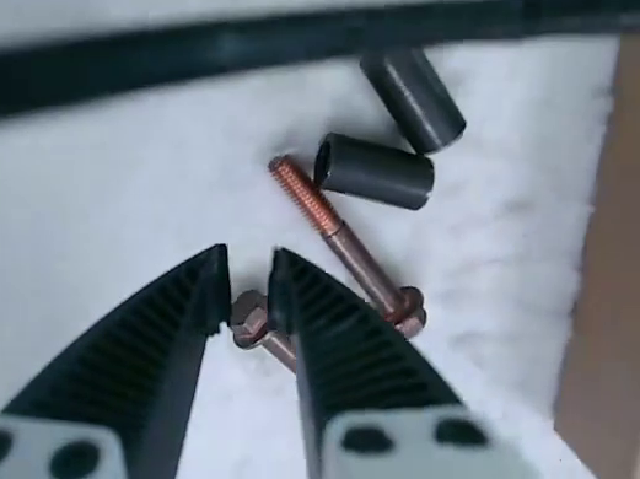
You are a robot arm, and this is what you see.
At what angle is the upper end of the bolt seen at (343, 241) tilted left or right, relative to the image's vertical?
39 deg left.
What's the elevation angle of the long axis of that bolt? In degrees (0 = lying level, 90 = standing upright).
3 deg.
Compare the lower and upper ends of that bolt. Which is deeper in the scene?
The lower end.
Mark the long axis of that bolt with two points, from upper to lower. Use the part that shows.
(274, 157) and (417, 332)
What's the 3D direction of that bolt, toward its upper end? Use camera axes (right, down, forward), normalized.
(-0.59, -0.71, -0.38)
